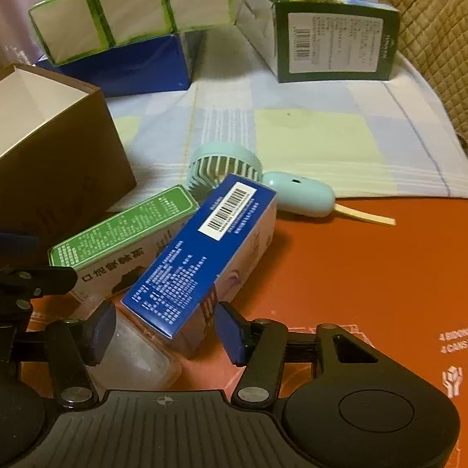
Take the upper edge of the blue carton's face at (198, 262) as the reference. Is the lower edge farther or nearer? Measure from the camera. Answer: nearer
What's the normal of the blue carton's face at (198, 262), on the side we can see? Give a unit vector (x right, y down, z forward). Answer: x=-0.01, y=-0.55, z=-0.84
